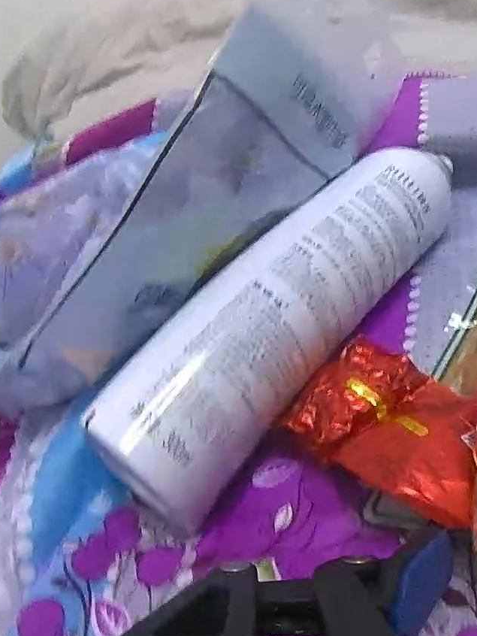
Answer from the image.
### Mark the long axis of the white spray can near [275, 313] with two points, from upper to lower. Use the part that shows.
[444, 157] and [130, 489]

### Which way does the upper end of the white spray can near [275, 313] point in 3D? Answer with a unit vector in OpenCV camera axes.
[0.65, -0.63, 0.43]

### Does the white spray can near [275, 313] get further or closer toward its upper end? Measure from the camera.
further

